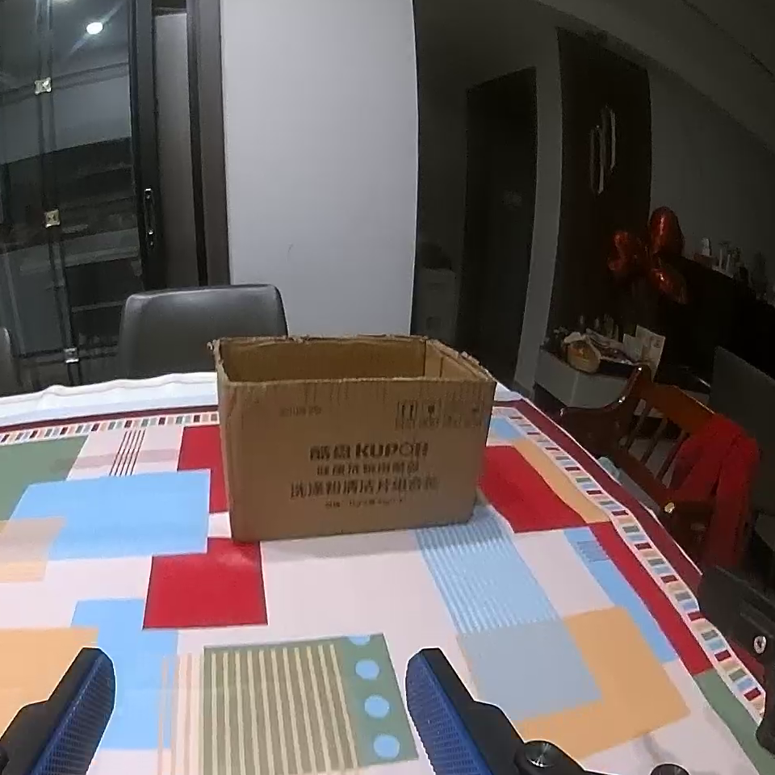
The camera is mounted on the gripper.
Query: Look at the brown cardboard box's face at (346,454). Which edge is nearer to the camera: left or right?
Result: left
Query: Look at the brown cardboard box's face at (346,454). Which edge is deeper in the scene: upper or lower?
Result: lower
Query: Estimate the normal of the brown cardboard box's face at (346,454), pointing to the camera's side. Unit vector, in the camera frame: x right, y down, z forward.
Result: x=0.31, y=0.35, z=-0.88
